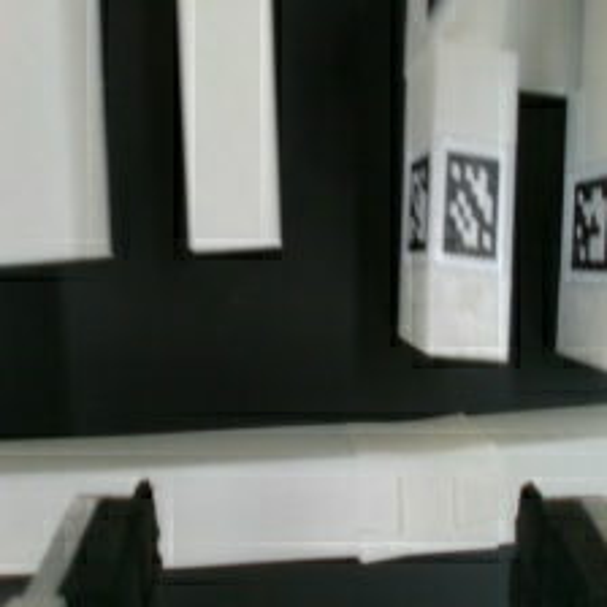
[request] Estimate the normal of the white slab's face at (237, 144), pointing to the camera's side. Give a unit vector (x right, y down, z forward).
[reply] x=0.05, y=0.07, z=-1.00
